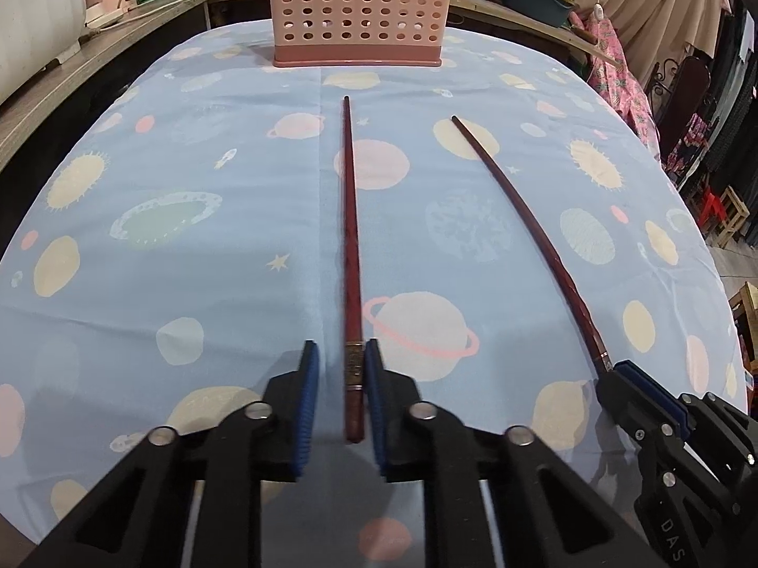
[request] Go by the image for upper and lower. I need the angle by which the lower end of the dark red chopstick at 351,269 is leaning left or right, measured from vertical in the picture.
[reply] right by 1°
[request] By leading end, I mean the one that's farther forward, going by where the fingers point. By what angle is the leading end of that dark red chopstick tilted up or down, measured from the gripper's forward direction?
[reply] up by 42°
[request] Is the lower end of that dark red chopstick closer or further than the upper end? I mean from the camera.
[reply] closer
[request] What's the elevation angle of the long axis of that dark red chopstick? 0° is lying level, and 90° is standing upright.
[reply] 0°
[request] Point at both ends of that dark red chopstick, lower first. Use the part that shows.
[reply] 354,442 and 346,96
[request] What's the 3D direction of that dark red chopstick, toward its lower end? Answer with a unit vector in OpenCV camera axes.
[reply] [0.06, 0.87, -0.49]
